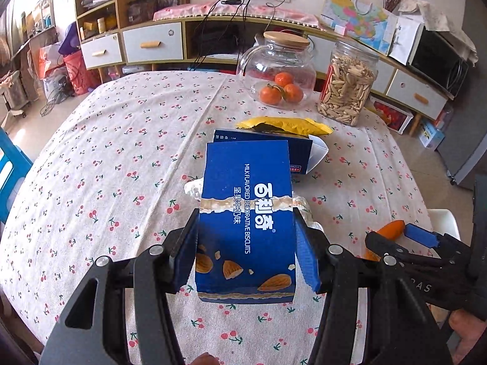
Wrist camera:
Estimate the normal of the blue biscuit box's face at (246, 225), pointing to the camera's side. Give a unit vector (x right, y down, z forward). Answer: [-0.09, -0.42, -0.90]
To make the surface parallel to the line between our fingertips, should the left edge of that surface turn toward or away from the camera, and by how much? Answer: turn it 5° toward the camera
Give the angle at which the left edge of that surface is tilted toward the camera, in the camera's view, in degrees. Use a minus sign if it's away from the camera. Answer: -5
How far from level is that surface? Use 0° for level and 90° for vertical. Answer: 13°
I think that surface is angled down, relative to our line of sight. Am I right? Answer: no
